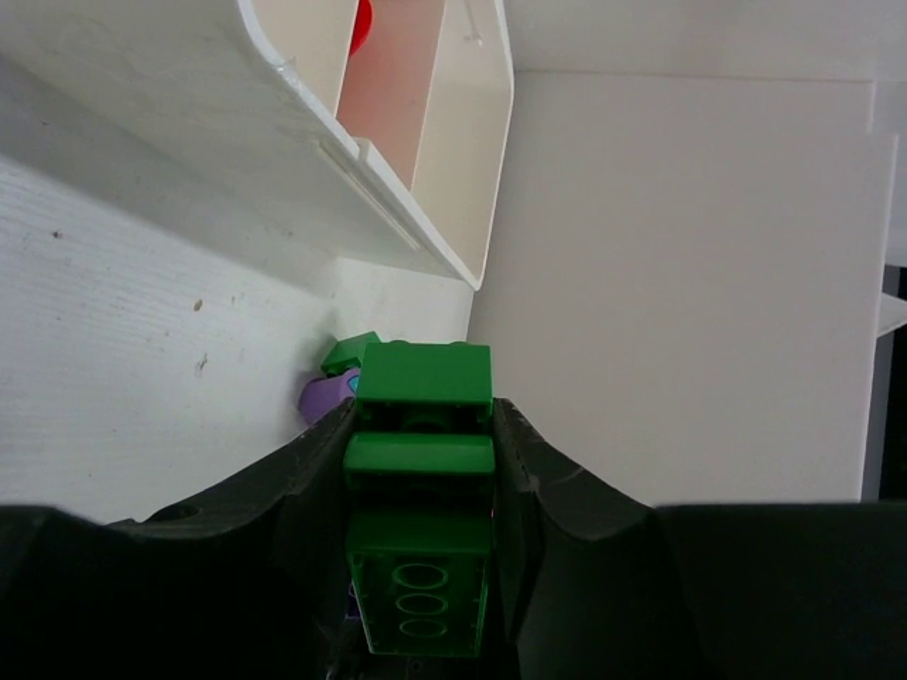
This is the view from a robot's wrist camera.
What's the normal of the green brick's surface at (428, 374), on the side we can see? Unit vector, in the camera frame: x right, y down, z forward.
[-0.03, -0.72, -0.69]

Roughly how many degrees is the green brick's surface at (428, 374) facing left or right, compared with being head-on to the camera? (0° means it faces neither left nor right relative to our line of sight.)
5 deg left

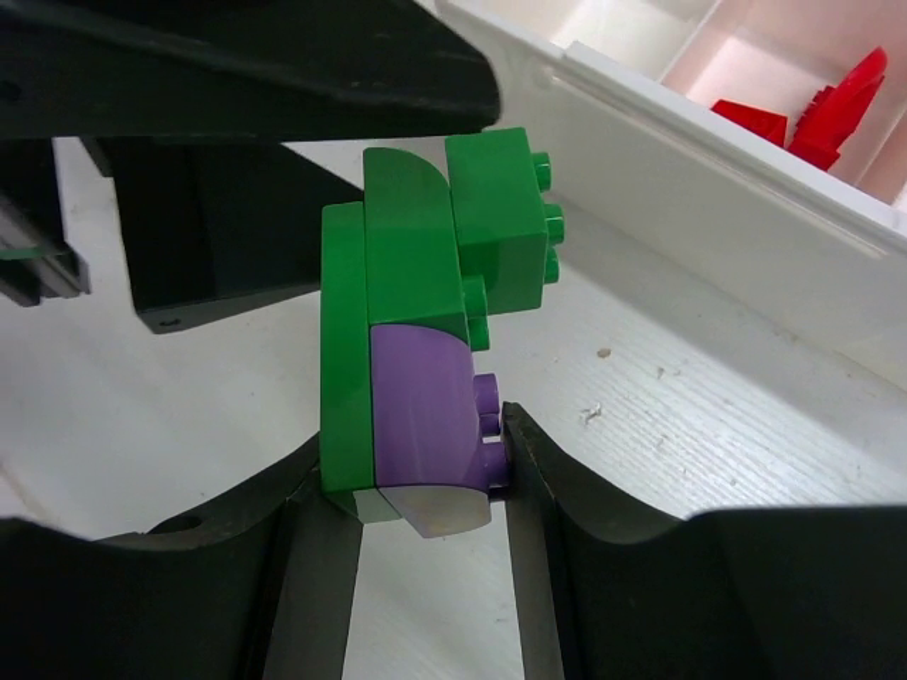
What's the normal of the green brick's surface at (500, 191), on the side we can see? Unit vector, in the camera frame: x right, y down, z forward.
[-0.09, -0.45, -0.89]

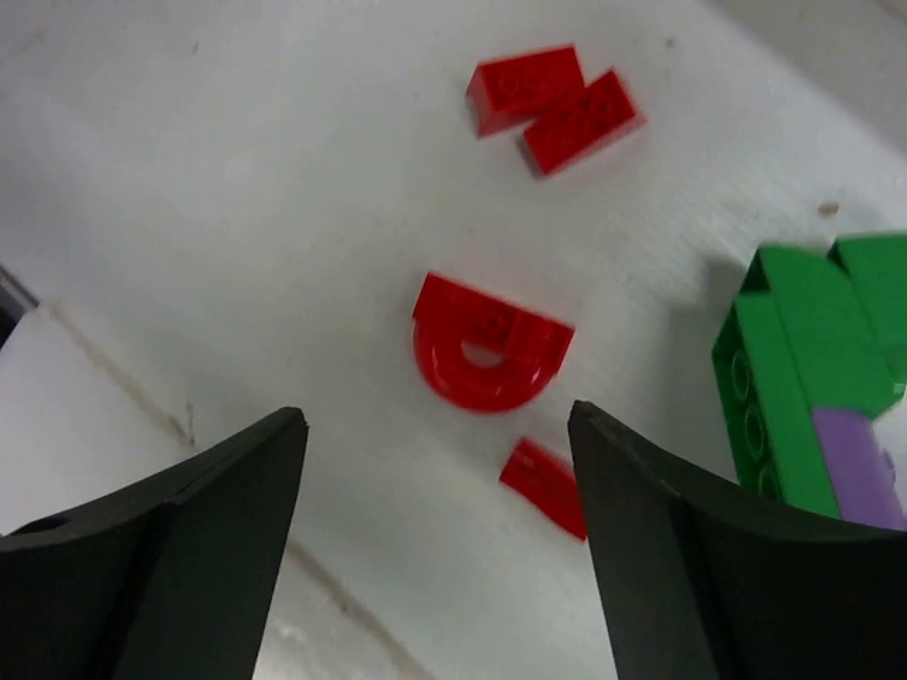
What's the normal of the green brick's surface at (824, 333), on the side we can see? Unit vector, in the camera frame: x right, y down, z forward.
[-0.20, -0.48, -0.86]

